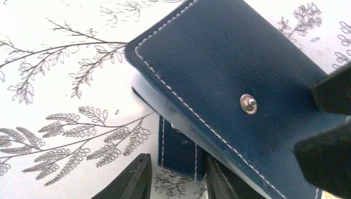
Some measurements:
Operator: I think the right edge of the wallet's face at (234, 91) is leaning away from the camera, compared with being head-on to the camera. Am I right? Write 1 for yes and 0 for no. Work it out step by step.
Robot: Normal (right, down, forward): [0.32, -0.20, -0.93]
Result: 1
